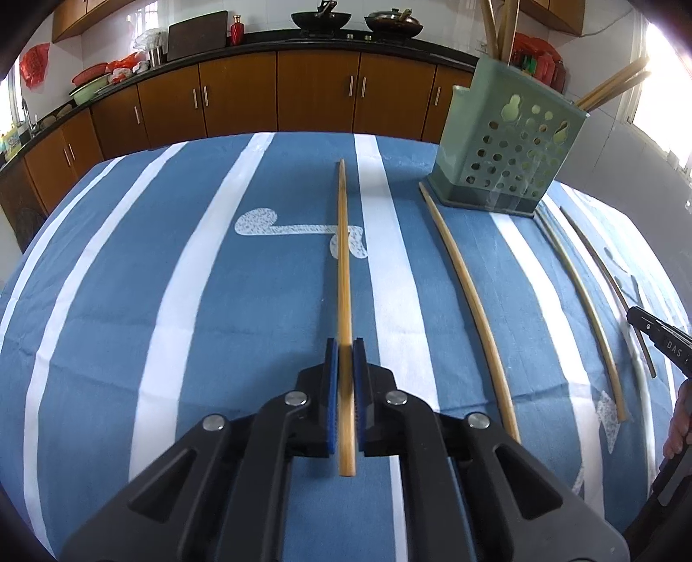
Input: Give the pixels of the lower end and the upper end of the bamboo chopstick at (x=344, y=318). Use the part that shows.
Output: (x=348, y=476) and (x=341, y=159)
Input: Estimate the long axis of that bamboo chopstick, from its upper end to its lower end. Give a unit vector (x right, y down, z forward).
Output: (0.02, 0.74, -0.67)
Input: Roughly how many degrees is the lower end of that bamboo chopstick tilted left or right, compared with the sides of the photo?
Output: 1 degree right
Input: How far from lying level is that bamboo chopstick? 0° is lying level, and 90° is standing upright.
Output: 4 degrees
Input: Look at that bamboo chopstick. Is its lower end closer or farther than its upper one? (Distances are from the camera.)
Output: closer
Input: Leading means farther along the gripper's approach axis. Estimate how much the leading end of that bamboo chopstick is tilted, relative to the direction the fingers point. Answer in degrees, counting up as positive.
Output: 33
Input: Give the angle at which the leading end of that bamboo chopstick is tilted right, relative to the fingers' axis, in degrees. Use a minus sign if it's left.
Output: -1
